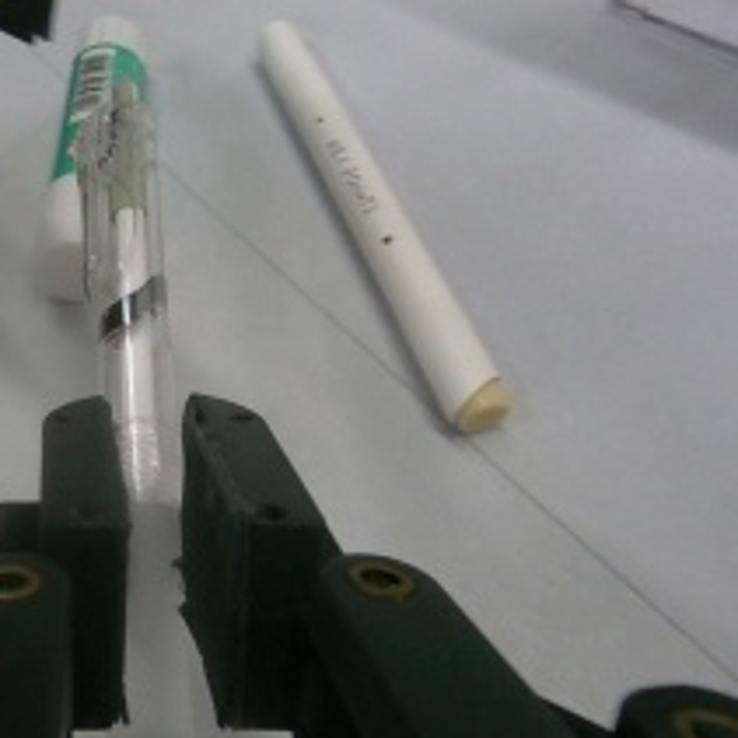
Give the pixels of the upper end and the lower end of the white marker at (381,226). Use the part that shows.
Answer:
(268,25) and (490,426)
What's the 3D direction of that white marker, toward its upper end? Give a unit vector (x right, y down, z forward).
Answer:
(-0.35, -0.78, 0.52)
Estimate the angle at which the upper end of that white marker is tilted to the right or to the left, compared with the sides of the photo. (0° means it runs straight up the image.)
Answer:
To the left by 29 degrees
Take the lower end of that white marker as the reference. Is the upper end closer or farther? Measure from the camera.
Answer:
Farther
